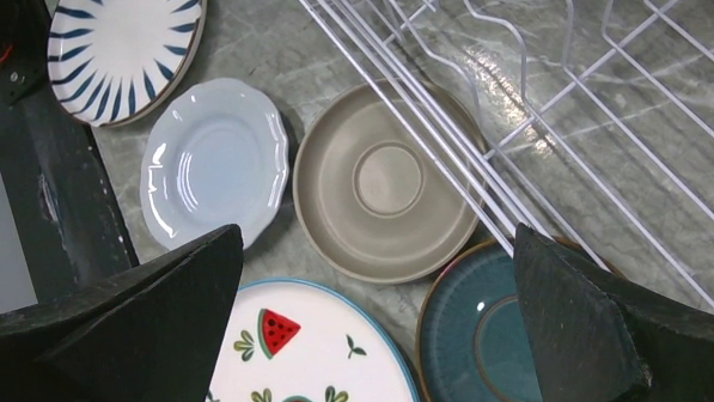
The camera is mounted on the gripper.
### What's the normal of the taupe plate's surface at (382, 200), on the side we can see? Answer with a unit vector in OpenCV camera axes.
x=-0.39, y=-0.09, z=-0.92

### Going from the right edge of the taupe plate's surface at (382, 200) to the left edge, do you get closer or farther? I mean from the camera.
farther

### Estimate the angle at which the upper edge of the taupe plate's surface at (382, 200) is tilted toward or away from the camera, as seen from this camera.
6° away from the camera

